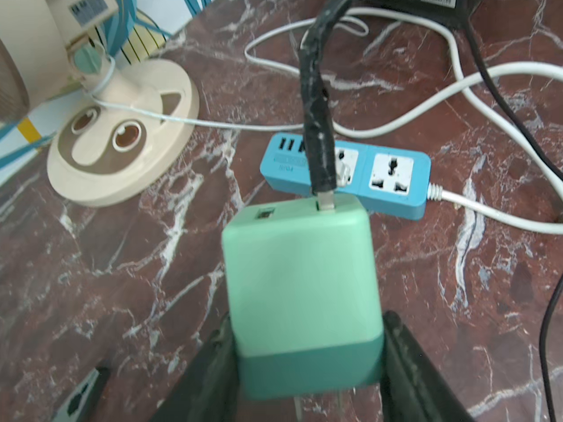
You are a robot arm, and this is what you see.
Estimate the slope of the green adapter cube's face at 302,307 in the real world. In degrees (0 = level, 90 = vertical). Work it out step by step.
Normal (right, down, forward): x=-0.09, y=0.22, z=-0.97
Up: x=-0.32, y=-0.35, z=-0.88
Result: 37 deg.

